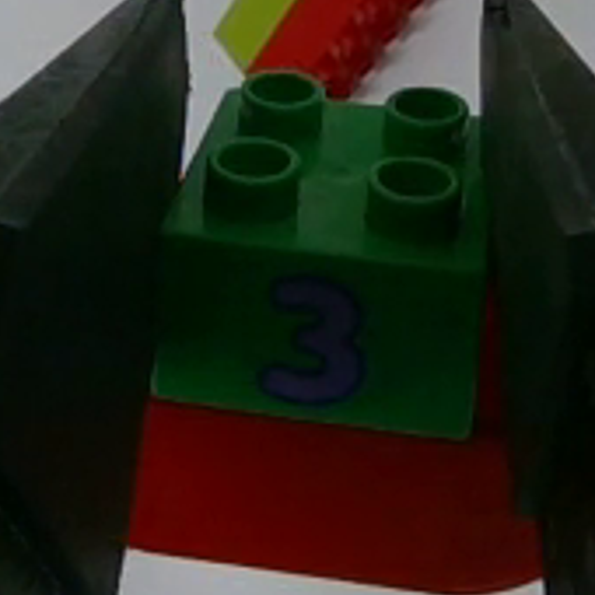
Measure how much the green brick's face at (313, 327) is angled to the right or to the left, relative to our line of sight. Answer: Left by 8 degrees.
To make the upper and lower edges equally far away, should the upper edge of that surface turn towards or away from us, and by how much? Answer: Turn it away from us by 38 degrees.
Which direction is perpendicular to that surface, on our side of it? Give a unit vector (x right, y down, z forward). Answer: x=-0.11, y=0.59, z=-0.80
